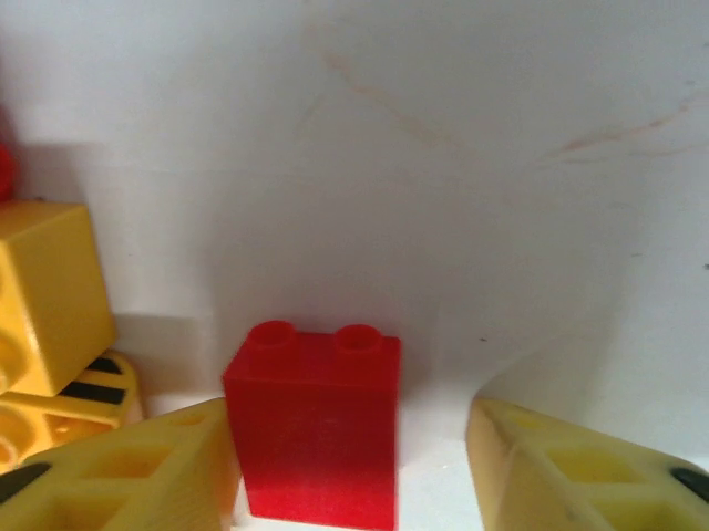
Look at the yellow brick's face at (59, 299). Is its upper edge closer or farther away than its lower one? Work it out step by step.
Normal (right, down, forward): x=0.99, y=0.10, z=-0.13
Result: Closer
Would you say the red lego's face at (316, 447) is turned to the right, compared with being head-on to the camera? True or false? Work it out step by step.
Normal (right, down, forward): x=-0.11, y=0.42, z=-0.90
Result: False
